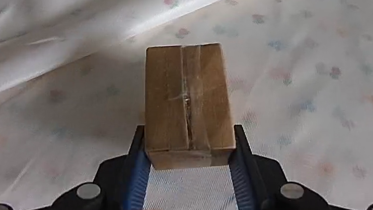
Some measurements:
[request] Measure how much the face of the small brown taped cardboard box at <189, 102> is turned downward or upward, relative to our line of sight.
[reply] up by 31°
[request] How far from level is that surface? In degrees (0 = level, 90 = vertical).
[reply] 3°
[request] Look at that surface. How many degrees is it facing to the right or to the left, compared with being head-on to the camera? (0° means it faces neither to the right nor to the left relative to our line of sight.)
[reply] left by 1°
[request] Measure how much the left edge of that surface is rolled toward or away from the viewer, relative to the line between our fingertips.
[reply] away by 1°
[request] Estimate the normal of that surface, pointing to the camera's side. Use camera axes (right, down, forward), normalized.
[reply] x=-0.02, y=-0.51, z=-0.86
